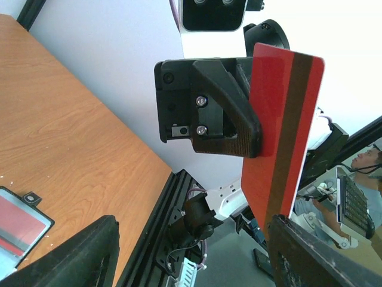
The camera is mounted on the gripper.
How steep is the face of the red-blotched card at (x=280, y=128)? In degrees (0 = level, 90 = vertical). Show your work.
Normal (right, down, forward): (-0.99, 0.08, -0.11)
Up: (0.69, -0.62, -0.36)
Result: 46 degrees

